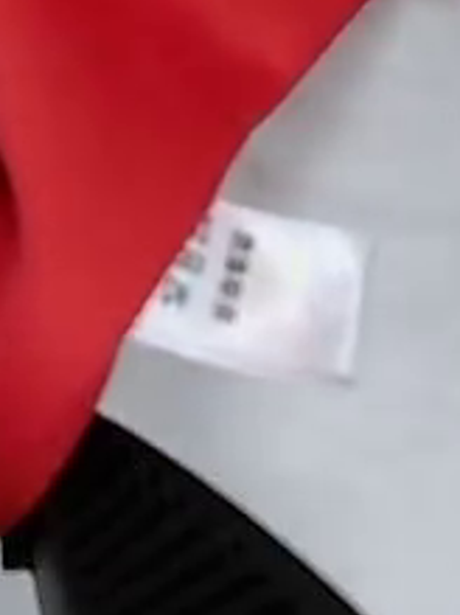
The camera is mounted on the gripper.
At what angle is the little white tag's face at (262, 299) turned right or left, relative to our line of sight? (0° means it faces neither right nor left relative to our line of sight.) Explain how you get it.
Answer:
Normal (right, down, forward): (-0.08, 0.13, -0.99)
Result: left by 3 deg
